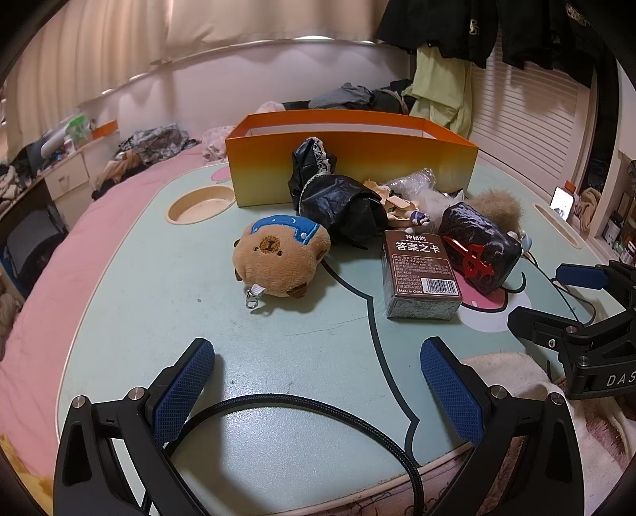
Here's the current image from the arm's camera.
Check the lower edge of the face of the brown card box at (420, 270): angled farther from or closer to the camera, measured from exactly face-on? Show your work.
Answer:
Normal (right, down, forward): x=-0.03, y=-0.73, z=-0.68
Result: closer
